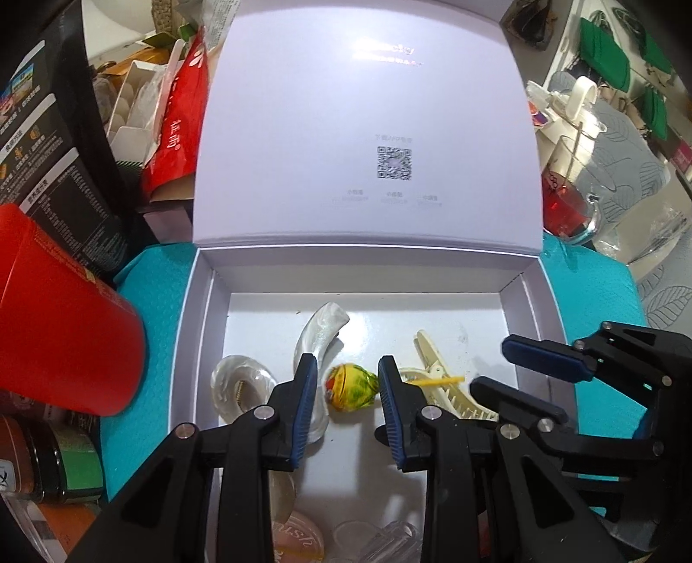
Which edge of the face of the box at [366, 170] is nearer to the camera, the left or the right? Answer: Left
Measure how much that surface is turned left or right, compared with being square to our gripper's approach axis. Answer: Right by 3°
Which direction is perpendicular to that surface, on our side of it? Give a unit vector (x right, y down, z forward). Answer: x=0.07, y=0.14, z=-0.99
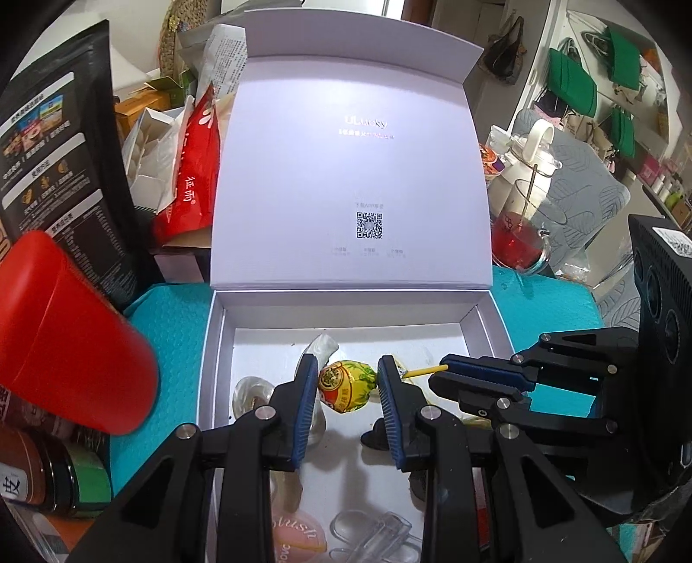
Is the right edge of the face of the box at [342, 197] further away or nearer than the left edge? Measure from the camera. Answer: Further away
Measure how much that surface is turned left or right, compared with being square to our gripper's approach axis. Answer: Right by 9°
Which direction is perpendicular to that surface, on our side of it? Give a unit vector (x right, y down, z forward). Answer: x=0.16, y=-0.02, z=-0.99
